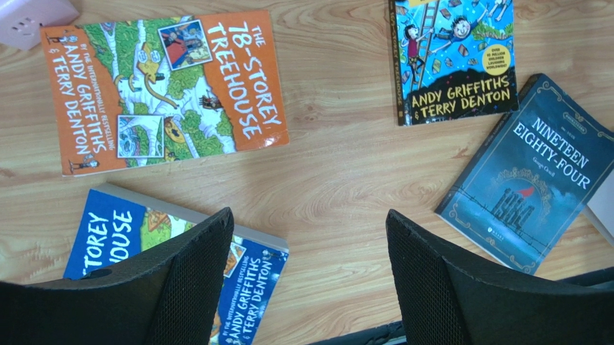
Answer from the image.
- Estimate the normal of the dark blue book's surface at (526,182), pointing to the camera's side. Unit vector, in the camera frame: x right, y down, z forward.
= [0.08, 0.06, -1.00]
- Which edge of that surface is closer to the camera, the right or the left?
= left
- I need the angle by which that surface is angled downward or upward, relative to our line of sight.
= 6 degrees down
